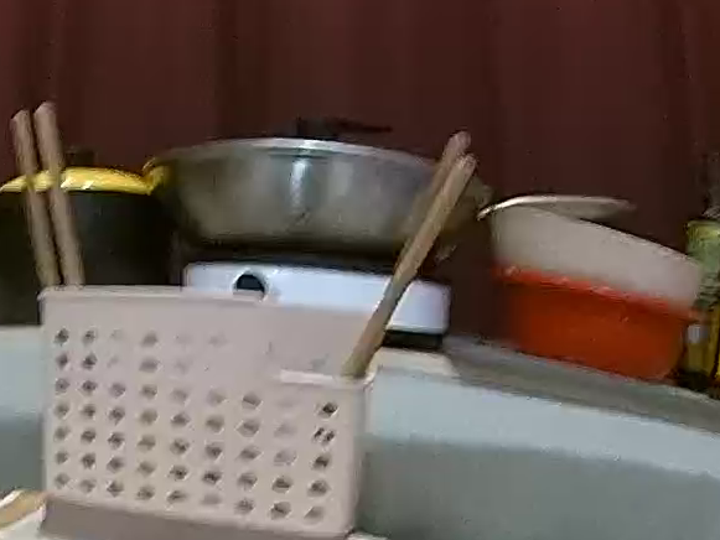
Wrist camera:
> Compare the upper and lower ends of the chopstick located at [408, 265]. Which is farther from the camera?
the lower end
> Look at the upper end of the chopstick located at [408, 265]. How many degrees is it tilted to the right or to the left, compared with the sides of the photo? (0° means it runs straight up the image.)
to the right by 28 deg
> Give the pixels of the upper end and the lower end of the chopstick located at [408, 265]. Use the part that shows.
[467, 154] and [348, 378]
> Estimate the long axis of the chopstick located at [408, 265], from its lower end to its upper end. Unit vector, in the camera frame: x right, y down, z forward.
x=0.42, y=-0.85, z=-0.32
